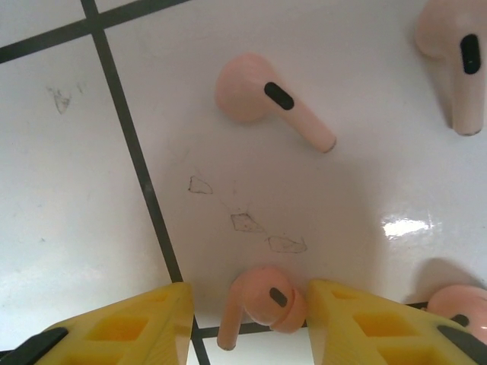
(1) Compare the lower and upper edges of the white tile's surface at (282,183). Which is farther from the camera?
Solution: Lower
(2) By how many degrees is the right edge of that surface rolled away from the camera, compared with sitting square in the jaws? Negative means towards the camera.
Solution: -7
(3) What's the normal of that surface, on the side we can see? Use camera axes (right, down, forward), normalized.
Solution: [-0.13, 0.25, -0.96]
